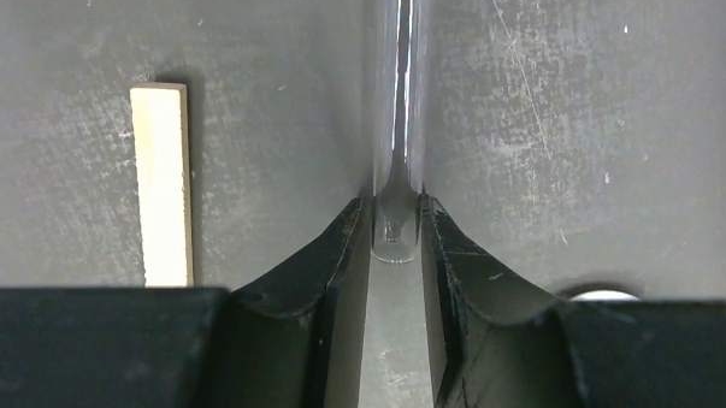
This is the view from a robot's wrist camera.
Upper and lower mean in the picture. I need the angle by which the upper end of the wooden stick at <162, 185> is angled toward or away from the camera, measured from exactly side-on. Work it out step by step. Ends: upper <157, 83>; lower <168, 288>
Axis, lower to upper (right, down, forward): x=0.08, y=-0.90, z=-0.43
Result: 24 degrees toward the camera
